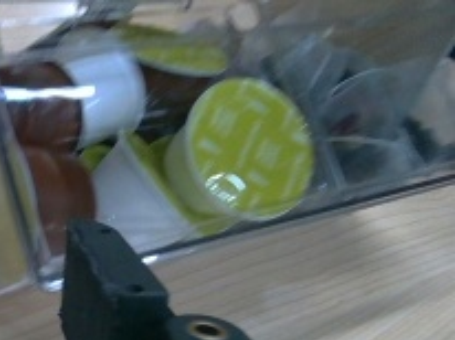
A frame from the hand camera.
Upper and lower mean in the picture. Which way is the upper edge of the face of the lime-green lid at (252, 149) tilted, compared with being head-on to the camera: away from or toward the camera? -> away
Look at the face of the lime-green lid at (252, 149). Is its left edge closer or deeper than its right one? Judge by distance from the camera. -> closer
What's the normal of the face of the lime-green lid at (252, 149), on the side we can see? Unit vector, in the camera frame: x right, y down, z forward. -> [0.63, -0.30, -0.72]
